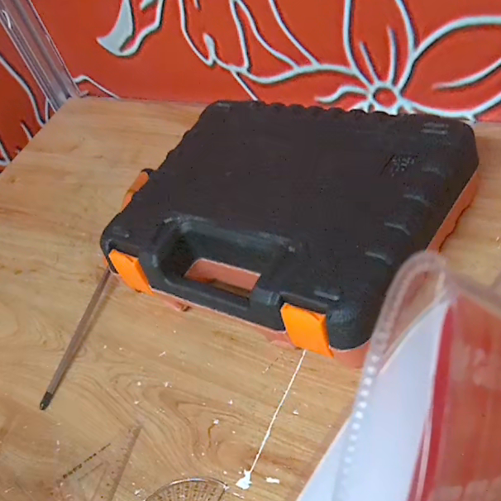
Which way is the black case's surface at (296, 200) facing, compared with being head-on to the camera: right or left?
Left.
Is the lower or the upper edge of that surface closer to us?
The lower edge.
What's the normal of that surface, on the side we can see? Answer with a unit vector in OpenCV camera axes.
(-0.32, -0.73, -0.61)
